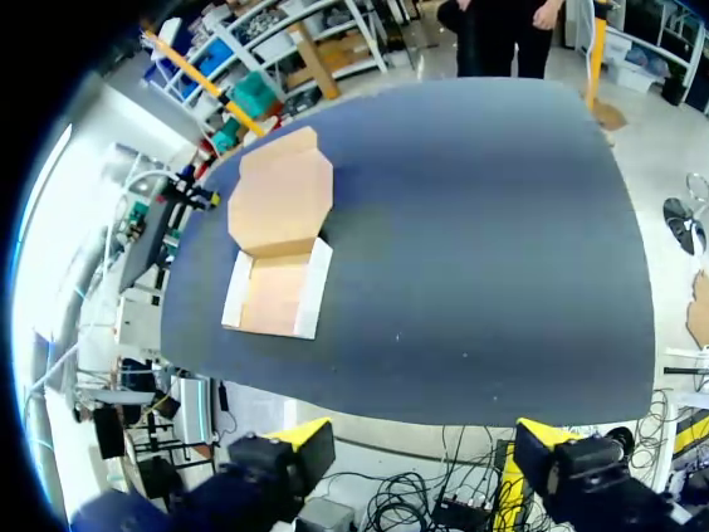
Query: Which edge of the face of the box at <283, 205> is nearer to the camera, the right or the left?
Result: The right edge
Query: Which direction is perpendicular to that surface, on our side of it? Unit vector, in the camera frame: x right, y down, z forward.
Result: x=-0.49, y=0.11, z=-0.86
